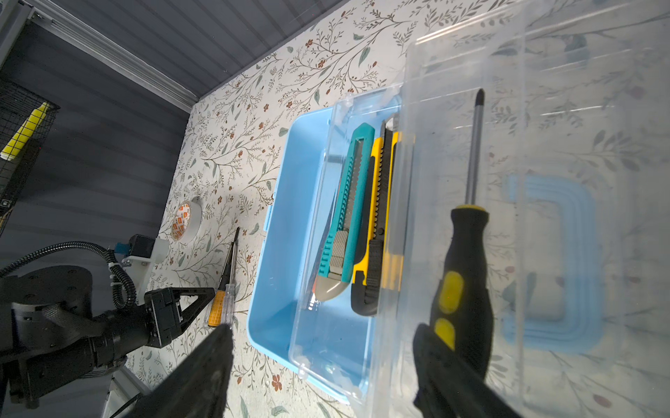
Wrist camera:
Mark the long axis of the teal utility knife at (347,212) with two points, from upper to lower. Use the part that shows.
(364,123) and (330,303)

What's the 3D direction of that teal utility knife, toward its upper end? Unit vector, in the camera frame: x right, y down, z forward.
(0.20, -0.95, 0.25)

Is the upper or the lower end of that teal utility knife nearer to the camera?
Lower

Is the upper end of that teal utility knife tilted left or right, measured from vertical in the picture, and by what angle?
11° right

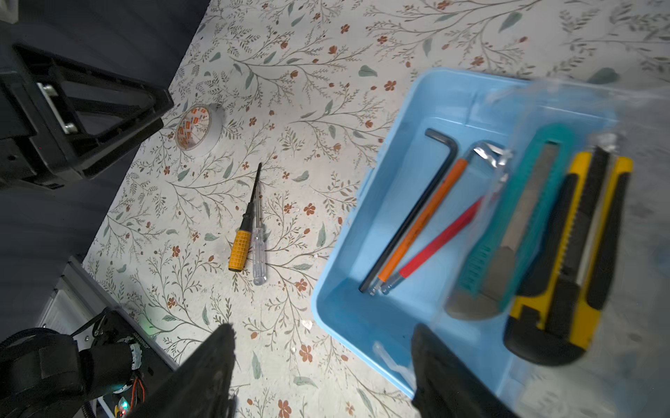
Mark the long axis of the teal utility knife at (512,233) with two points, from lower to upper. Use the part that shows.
(467,326) and (565,124)

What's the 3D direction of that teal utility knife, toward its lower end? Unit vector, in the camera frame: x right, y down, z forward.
(-0.53, 0.84, -0.11)

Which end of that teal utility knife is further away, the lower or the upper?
Upper

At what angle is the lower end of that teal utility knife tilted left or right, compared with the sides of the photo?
26° left

